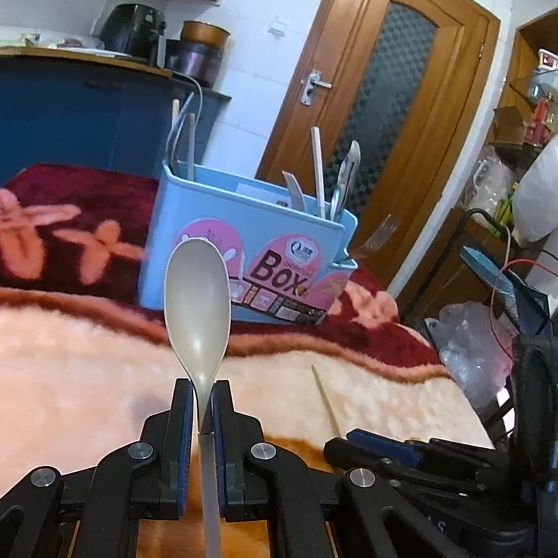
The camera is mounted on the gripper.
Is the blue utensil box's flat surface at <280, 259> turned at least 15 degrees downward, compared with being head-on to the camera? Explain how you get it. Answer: Normal (right, down, forward): [0.37, 0.57, -0.74]
Result: Yes.
